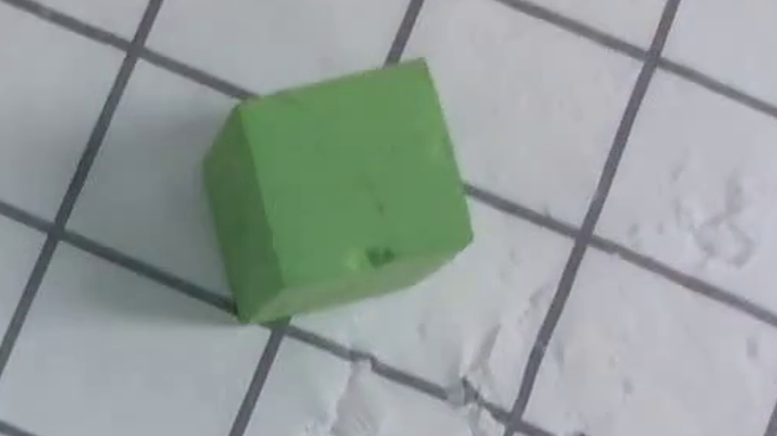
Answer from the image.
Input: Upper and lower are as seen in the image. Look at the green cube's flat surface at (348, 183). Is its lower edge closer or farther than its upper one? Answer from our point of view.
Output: closer
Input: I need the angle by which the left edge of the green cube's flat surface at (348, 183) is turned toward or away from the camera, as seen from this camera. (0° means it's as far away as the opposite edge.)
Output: 16 deg toward the camera
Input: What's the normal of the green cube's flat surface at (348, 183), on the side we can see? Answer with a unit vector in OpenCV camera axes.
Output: x=0.29, y=-0.27, z=-0.92
